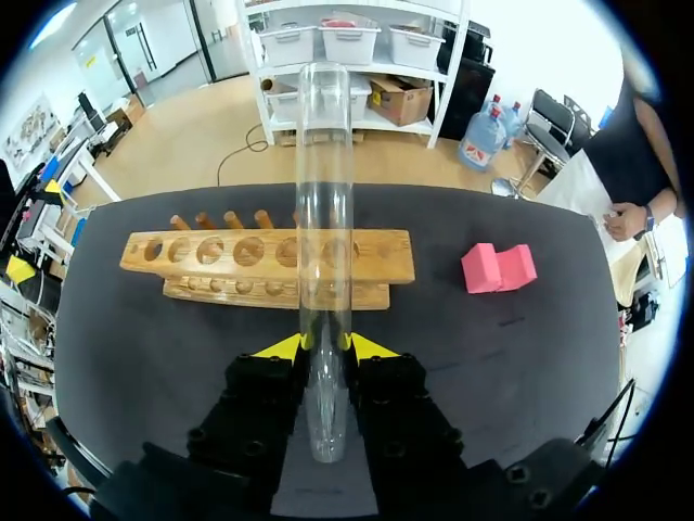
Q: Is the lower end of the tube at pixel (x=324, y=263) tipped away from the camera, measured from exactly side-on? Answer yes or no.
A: Yes
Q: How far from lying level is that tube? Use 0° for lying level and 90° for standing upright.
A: 30 deg
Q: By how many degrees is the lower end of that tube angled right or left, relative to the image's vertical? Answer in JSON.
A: {"direction": "right", "degrees": 1}
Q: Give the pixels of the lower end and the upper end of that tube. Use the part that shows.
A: (x=329, y=462) and (x=324, y=63)
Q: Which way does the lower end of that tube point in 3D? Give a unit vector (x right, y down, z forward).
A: [0.00, 0.99, 0.12]
